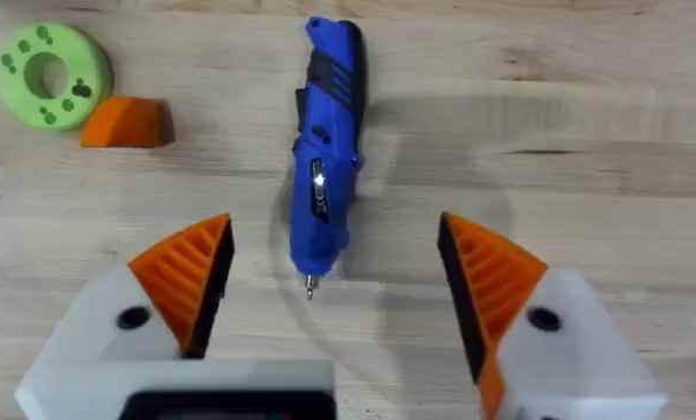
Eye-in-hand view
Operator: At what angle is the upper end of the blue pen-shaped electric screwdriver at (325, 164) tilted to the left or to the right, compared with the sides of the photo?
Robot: To the right by 7°.
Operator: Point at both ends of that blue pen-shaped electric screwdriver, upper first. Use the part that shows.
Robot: (344, 20) and (308, 299)
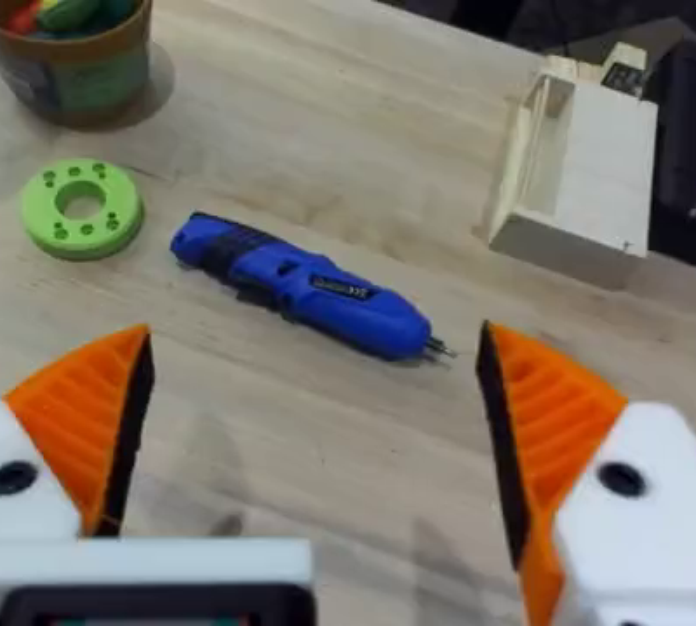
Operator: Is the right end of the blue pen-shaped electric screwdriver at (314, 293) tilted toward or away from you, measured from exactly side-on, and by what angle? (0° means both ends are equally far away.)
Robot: Toward me by 8°.
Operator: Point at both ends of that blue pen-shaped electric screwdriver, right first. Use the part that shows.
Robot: (452, 357) and (177, 229)
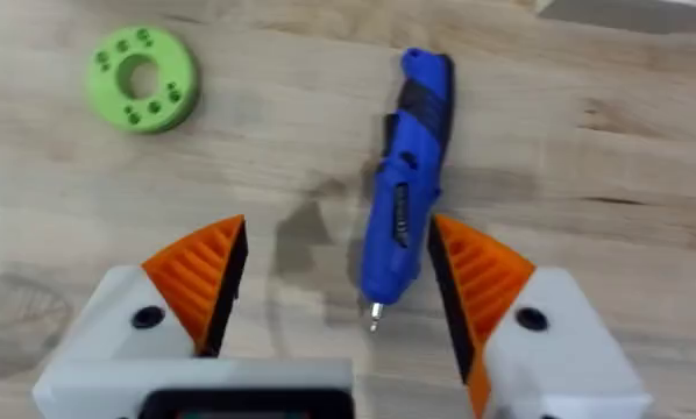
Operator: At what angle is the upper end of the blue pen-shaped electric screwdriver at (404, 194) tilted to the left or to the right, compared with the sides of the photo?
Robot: To the right by 13°.
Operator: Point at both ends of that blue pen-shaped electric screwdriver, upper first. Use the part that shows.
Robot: (437, 52) and (373, 331)
